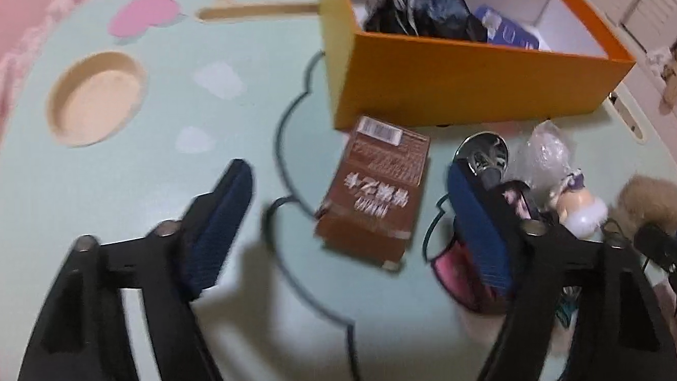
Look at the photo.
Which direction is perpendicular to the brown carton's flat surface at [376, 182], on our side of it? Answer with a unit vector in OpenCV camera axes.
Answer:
[0.16, -0.39, -0.90]
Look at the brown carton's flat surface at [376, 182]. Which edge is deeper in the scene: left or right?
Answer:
the right edge
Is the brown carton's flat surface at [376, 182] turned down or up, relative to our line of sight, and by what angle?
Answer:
up by 26°
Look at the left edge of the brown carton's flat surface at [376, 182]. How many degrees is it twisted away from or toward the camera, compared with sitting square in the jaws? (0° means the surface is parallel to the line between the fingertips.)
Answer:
toward the camera by 10°
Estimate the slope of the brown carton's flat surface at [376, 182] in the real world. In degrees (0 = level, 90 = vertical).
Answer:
1°
